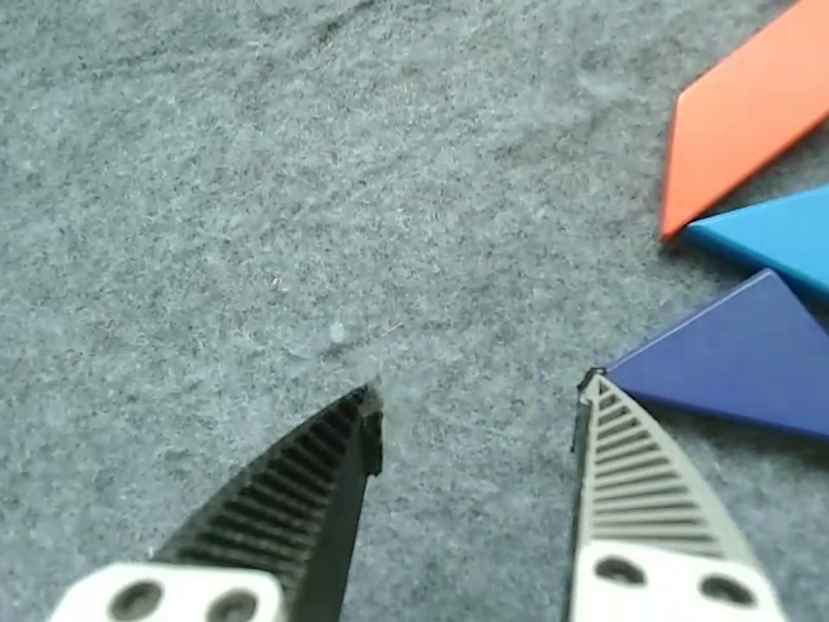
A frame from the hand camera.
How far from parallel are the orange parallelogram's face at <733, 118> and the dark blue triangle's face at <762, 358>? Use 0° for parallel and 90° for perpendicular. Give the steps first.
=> Normal (right, down, forward): (-0.27, -0.15, -0.95)
Other normal: (-0.23, -0.17, -0.96)
Result: 3 deg.
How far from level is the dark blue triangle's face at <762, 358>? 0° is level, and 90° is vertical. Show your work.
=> Normal (right, down, forward): (-0.23, -0.17, -0.96)
Up: (-0.25, -0.15, -0.96)
Result: 2 deg.
